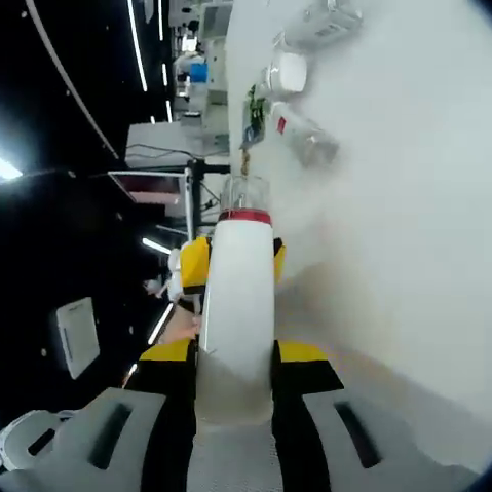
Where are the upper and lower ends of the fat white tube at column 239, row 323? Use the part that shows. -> column 247, row 220 and column 228, row 425
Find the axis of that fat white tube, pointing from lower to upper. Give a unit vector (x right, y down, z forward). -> [0.07, -0.92, 0.38]
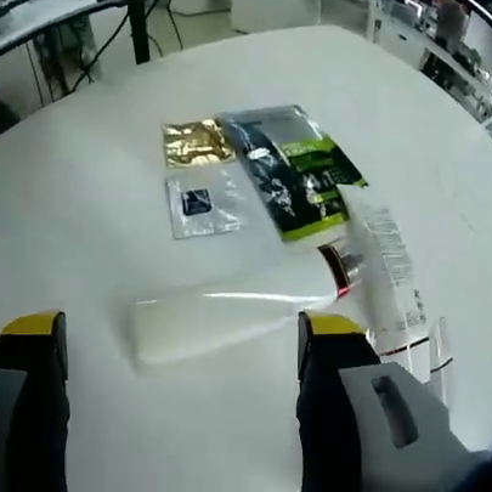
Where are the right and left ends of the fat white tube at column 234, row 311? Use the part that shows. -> column 330, row 269 and column 133, row 340
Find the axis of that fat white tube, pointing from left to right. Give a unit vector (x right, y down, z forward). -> [0.90, -0.29, 0.33]
